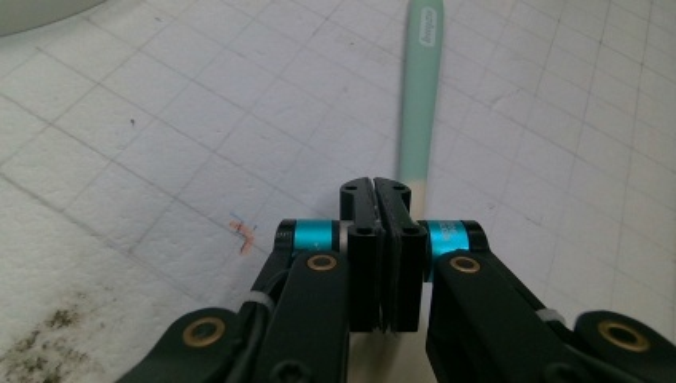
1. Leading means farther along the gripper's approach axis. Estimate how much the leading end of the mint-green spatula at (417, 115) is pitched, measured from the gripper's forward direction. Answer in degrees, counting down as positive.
-49
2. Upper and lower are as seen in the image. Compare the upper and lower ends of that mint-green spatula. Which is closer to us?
the lower end
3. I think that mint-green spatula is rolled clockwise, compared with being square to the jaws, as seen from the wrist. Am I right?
yes
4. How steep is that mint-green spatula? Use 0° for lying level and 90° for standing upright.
2 degrees
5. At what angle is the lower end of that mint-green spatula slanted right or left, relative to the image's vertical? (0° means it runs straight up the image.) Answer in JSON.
{"direction": "left", "degrees": 5}
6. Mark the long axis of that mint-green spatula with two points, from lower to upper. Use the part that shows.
(408, 217) and (427, 0)
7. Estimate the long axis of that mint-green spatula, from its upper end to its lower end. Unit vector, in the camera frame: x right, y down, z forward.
x=-0.16, y=0.91, z=-0.39
